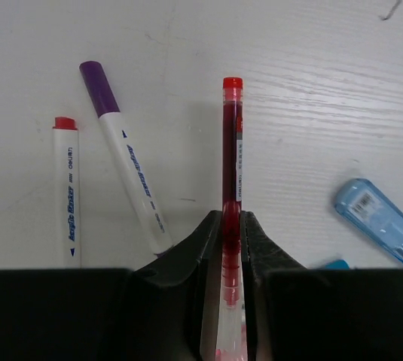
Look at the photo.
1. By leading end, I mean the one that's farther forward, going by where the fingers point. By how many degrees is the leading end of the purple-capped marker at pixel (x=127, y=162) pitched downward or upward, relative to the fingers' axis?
up by 47 deg
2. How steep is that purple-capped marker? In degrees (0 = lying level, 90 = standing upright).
0 deg
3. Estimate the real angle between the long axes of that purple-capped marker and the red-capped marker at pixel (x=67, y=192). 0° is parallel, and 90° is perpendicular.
23 deg
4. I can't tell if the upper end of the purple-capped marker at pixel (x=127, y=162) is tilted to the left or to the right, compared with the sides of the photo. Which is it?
left
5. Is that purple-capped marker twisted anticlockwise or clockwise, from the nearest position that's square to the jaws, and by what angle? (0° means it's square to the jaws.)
anticlockwise by 25 deg
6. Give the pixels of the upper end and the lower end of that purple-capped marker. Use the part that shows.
(x=87, y=61) and (x=164, y=252)
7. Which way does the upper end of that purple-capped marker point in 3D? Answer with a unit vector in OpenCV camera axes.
(-0.35, -0.94, -0.06)
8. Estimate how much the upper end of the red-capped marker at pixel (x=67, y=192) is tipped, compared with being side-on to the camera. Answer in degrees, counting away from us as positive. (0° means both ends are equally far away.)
-9
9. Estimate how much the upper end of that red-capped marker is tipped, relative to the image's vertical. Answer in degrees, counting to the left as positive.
1
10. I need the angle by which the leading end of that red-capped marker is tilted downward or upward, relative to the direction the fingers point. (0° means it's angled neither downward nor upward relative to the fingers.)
up by 46 deg
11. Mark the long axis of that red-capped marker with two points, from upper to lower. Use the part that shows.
(x=66, y=117) and (x=68, y=268)
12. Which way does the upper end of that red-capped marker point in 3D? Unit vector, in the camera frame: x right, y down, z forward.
(0.04, -0.99, -0.11)
